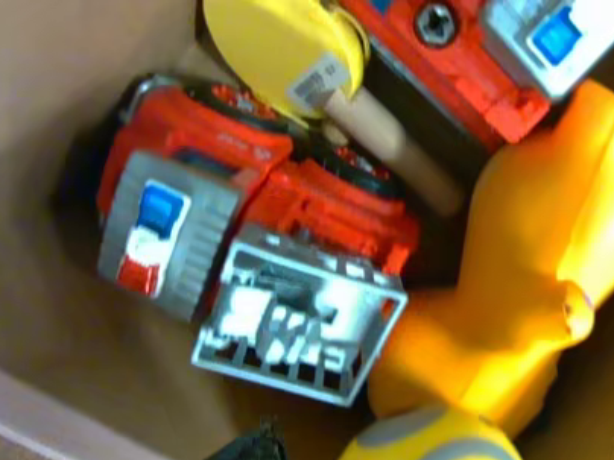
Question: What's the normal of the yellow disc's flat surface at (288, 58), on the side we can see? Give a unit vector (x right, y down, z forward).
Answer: [-0.41, 0.69, -0.60]

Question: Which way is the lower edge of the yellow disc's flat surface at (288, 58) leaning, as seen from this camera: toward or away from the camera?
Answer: Away from the camera.

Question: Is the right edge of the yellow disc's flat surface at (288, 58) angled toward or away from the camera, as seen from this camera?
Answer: Toward the camera.

